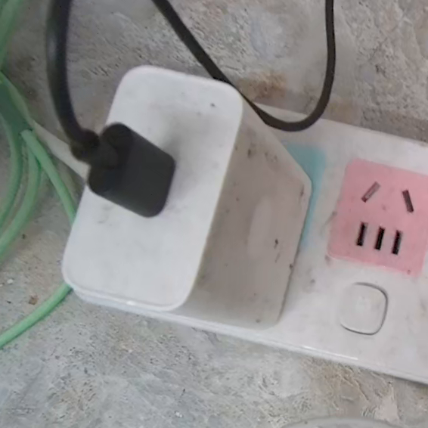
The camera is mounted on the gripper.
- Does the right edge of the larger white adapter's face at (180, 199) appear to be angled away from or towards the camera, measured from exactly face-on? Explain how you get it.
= Normal (right, down, forward): x=-0.43, y=-0.26, z=-0.86
Result: towards
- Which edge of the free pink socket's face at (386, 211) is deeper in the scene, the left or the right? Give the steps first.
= Normal (right, down, forward): x=-0.45, y=-0.22, z=-0.87
Result: left
